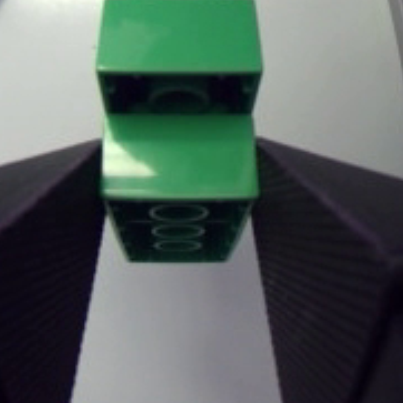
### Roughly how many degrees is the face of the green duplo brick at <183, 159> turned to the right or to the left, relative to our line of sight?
2° right

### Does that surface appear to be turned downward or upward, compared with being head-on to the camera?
up

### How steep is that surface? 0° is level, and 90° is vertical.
8°

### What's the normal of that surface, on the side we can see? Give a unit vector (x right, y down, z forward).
(0.06, -0.23, -0.97)

